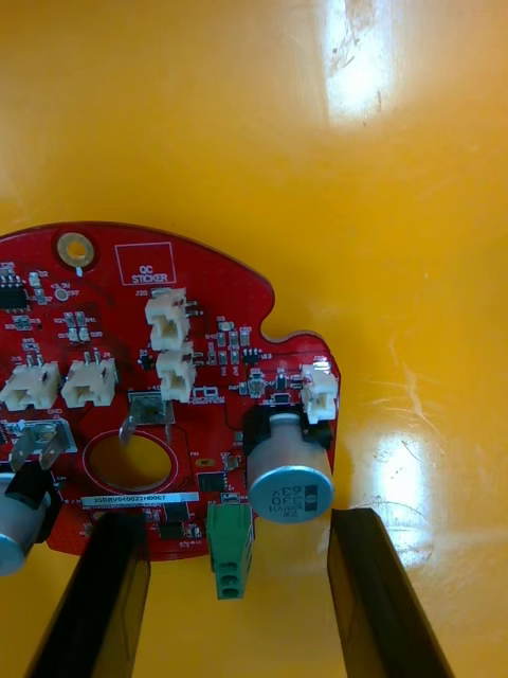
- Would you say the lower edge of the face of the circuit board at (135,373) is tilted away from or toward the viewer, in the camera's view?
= Away from the viewer.
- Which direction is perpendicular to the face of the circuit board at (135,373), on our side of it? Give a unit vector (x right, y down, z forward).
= x=0.04, y=0.51, z=-0.86
